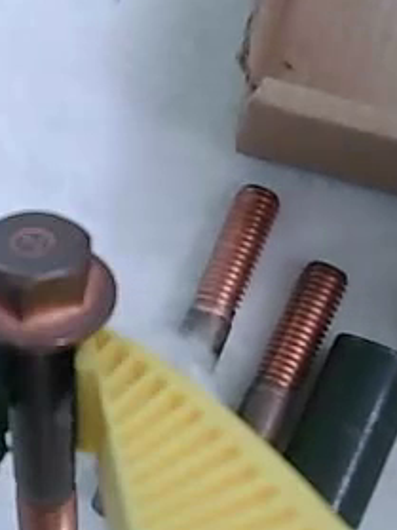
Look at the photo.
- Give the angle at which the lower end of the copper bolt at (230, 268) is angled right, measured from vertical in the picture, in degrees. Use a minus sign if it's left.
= -23
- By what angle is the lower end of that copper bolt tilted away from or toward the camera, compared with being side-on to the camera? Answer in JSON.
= {"direction": "toward", "degrees": 13}
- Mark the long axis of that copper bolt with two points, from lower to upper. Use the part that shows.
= (197, 348) and (263, 188)
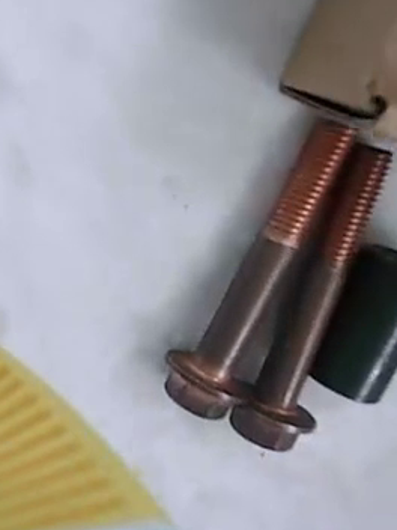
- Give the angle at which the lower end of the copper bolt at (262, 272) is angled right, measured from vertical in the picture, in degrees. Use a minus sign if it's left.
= -29
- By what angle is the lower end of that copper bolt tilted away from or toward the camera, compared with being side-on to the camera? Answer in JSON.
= {"direction": "away", "degrees": 3}
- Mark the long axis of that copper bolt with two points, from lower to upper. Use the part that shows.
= (187, 410) and (341, 126)
